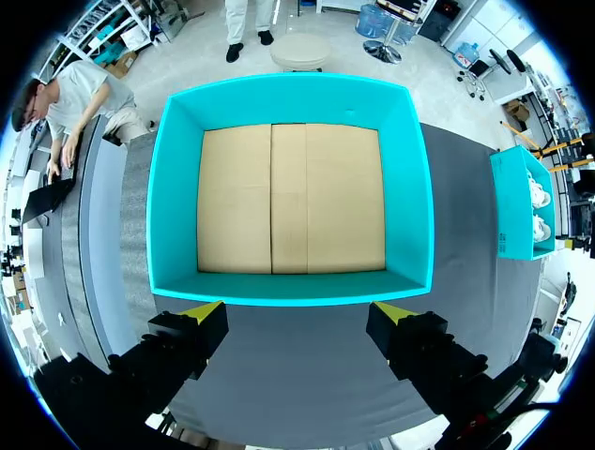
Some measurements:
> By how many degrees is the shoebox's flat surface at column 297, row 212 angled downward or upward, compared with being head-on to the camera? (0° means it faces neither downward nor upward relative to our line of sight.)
5 degrees up
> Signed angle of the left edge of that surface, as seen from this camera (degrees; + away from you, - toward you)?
0
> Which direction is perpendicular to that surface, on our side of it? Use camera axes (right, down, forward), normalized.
(0.01, -0.03, -1.00)
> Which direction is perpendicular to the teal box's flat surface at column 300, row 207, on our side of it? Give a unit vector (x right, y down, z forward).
(0.01, -0.02, -1.00)
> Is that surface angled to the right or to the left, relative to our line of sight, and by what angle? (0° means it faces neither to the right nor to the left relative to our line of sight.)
1 degree right
